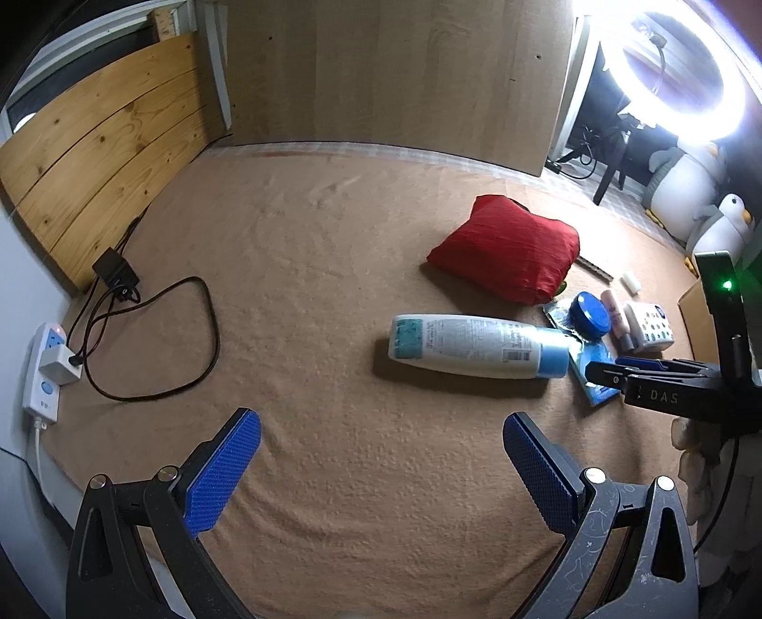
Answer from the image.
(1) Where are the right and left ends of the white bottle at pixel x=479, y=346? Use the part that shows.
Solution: x=568, y=357 and x=390, y=334
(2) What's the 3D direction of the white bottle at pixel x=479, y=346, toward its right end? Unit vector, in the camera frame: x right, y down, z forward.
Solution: (0.98, 0.12, -0.12)
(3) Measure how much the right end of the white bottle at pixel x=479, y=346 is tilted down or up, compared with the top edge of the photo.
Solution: 7° down
